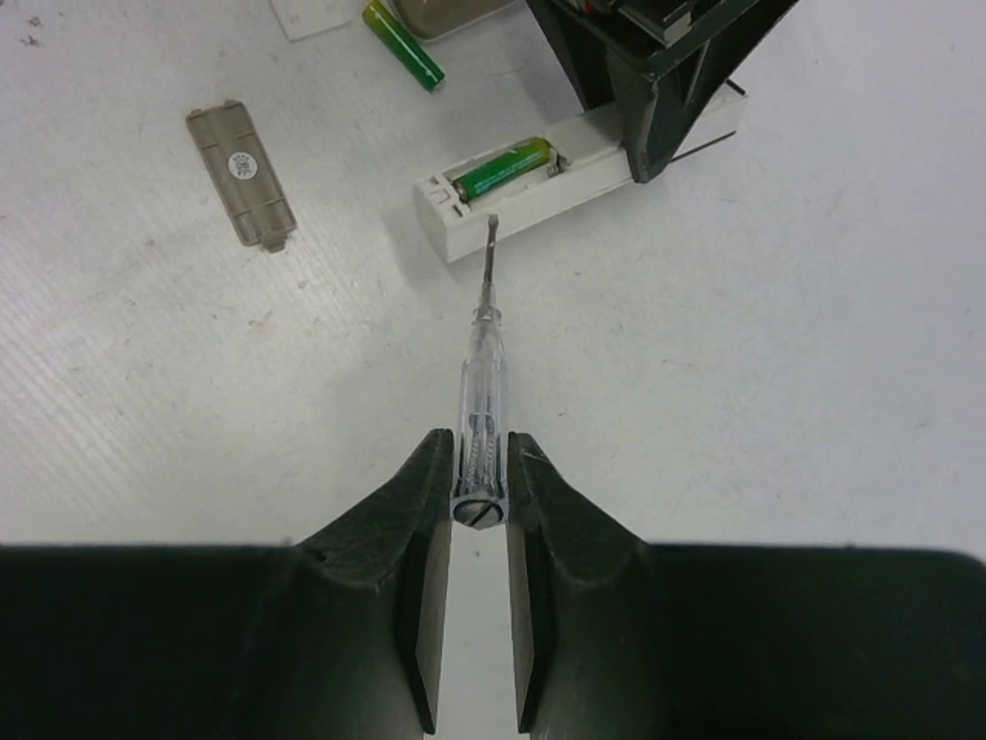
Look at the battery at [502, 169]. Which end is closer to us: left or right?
The left end

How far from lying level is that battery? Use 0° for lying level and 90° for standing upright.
3 deg

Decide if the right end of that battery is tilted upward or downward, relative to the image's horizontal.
Upward

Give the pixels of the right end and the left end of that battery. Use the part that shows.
[549, 144] and [456, 193]

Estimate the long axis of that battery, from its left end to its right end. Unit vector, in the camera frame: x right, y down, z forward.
[0.78, -0.52, 0.35]

